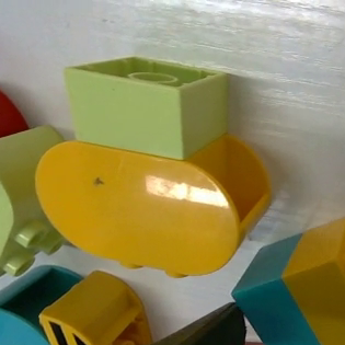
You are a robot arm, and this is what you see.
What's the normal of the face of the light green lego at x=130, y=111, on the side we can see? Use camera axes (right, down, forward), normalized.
(-0.47, 0.32, -0.82)

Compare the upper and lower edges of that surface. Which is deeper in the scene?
The lower edge.

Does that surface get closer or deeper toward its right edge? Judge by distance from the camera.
Closer.

